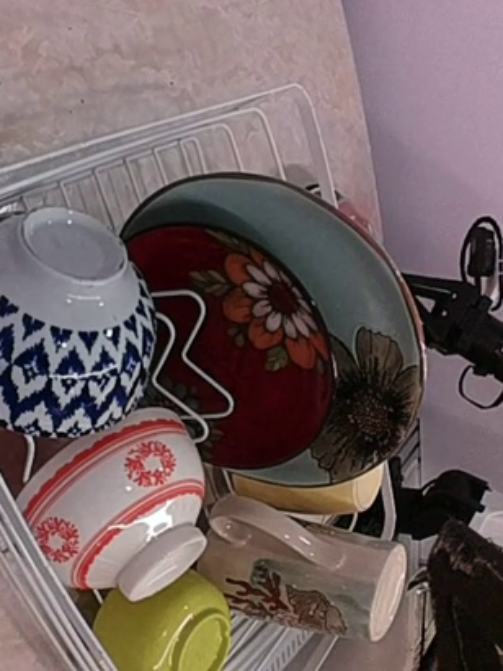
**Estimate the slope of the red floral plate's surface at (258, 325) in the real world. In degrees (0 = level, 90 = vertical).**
87°

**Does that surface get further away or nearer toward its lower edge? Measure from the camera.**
Further away

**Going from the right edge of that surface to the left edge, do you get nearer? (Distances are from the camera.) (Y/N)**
N

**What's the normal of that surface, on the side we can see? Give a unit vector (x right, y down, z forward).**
x=-0.46, y=0.40, z=-0.79

